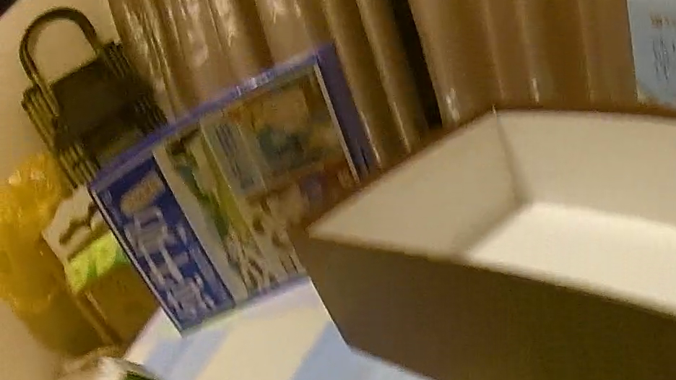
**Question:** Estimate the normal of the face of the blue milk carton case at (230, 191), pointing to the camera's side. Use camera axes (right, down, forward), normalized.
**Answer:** (-0.11, 0.39, -0.91)

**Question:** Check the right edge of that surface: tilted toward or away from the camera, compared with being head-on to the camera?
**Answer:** Toward

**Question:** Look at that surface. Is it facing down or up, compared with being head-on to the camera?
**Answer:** Down

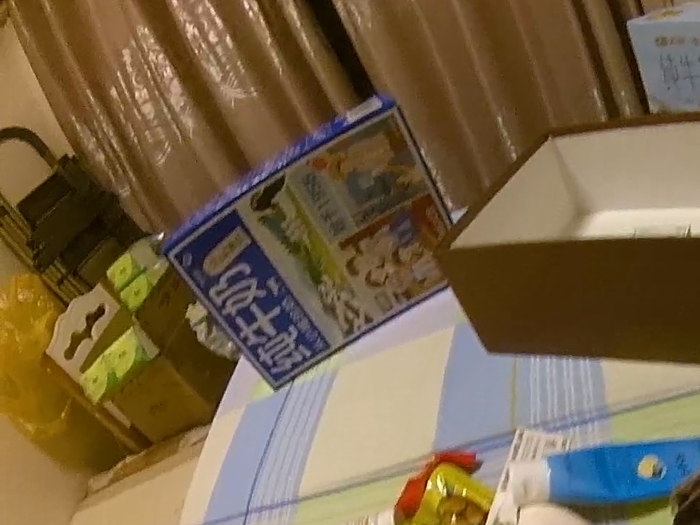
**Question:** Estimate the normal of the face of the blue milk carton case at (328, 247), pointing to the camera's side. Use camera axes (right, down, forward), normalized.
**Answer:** (0.07, 0.39, -0.92)

